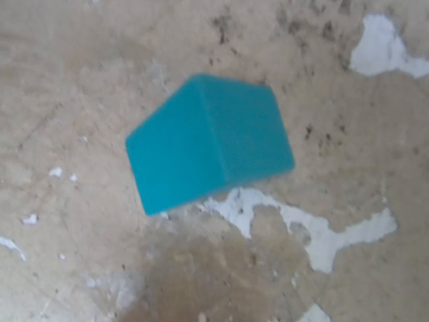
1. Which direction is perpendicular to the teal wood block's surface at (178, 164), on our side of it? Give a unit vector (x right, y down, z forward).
(-0.62, 0.05, -0.78)
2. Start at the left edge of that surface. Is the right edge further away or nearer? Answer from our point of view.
Nearer.
